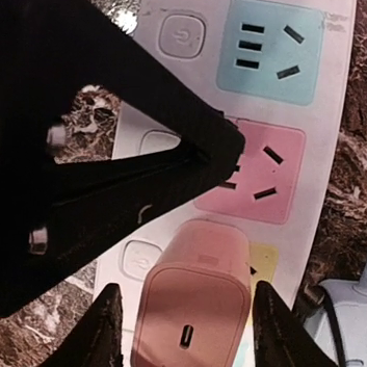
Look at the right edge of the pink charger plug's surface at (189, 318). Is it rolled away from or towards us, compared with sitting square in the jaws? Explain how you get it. Normal (right, down, forward): (-0.19, 0.14, -0.97)
Line between the fingertips: (1.00, 0.00, -0.02)
Result: towards
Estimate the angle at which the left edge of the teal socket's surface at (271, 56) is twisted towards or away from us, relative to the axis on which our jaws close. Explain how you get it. Normal (right, down, forward): (-0.17, 0.19, -0.97)
Line between the fingertips: (1.00, 0.00, -0.02)
Result: 9° away
